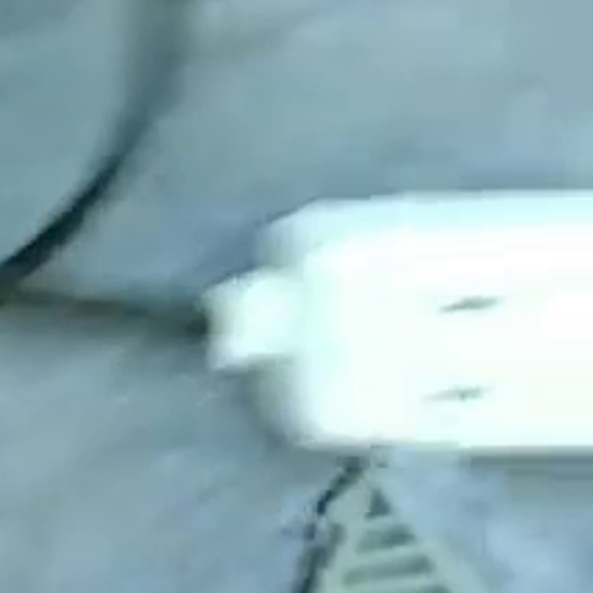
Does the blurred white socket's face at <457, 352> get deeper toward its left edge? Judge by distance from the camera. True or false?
False
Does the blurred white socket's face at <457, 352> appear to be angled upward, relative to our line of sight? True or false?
False
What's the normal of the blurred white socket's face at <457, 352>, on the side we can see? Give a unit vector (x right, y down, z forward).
x=0.29, y=0.29, z=-0.91
